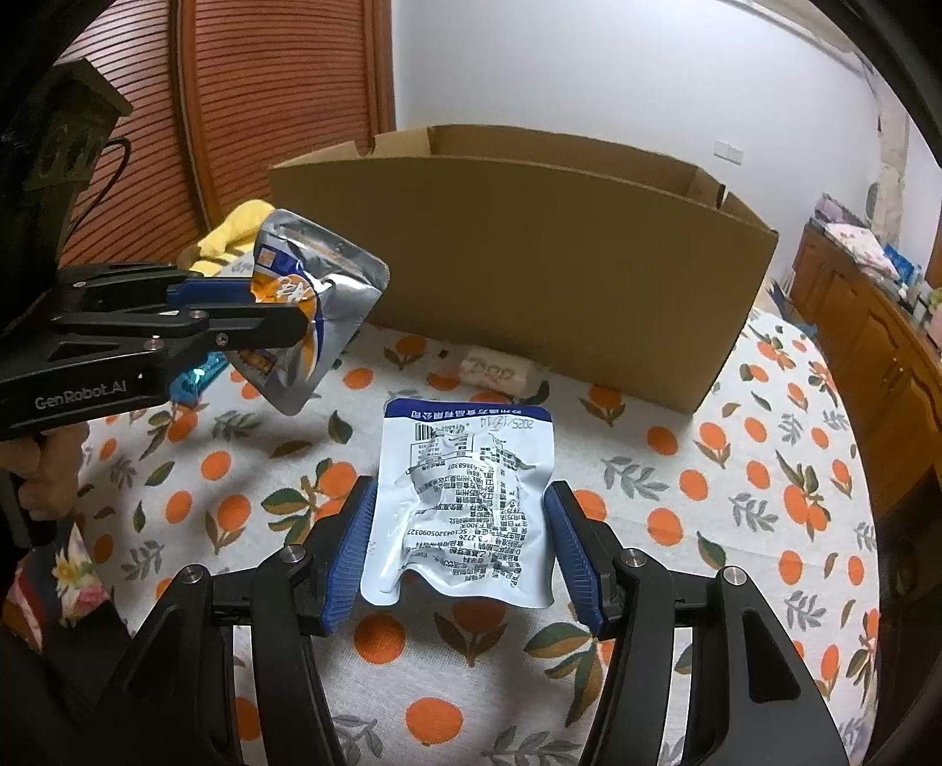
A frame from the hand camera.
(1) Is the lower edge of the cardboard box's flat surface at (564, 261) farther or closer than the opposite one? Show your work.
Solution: Normal (right, down, forward): (-0.39, 0.68, -0.62)
Result: Farther.
